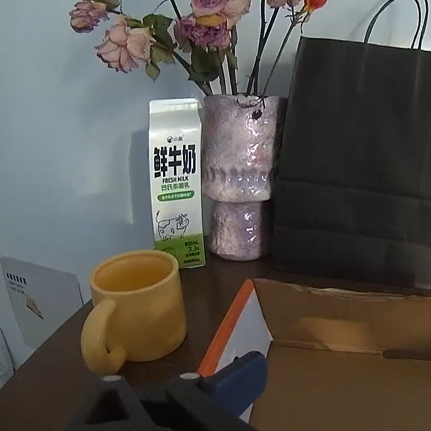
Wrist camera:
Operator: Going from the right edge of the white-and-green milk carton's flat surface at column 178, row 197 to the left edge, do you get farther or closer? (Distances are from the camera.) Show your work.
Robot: Normal (right, down, forward): x=0.24, y=0.26, z=-0.94
Result: closer
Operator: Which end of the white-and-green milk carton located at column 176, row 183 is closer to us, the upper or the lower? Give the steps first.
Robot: Ends: lower column 181, row 269; upper column 179, row 98
Axis, upper to lower (right, down, forward): x=0.03, y=0.97, z=0.25
Result: upper
